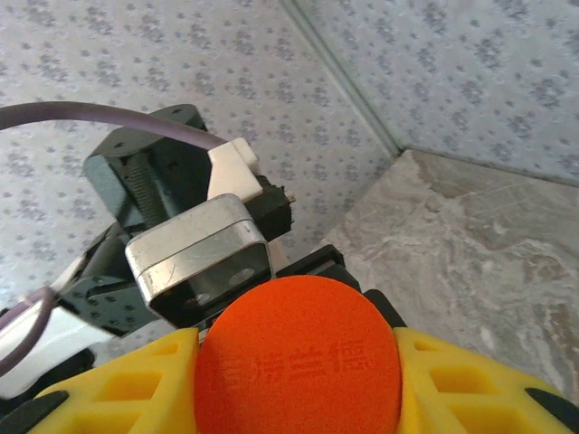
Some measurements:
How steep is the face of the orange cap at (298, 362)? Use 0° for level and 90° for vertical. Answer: 36°
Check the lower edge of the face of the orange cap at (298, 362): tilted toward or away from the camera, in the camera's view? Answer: Toward
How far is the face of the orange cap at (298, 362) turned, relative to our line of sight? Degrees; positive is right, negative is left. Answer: -6
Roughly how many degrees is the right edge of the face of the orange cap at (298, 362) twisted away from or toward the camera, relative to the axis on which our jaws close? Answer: Toward by 6°
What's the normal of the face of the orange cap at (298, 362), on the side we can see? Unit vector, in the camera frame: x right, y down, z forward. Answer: x=-0.12, y=-0.60, z=-0.80
